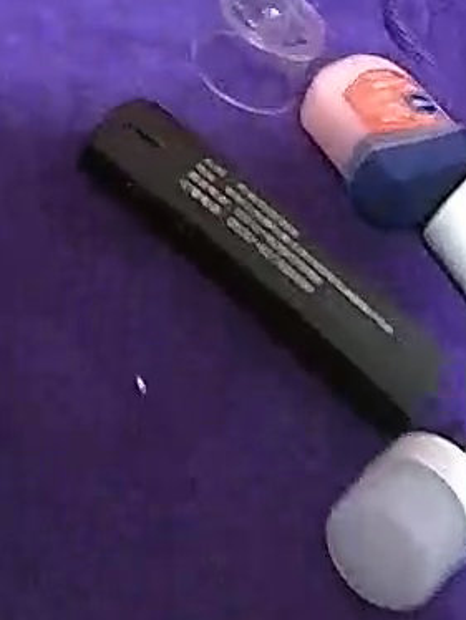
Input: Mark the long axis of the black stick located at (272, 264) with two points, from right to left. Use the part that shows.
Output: (435, 418) and (99, 120)
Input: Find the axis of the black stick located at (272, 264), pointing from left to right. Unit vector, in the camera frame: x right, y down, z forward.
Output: (0.76, 0.65, 0.00)
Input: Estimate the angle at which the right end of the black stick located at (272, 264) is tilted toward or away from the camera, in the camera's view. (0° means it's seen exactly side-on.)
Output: 0°.
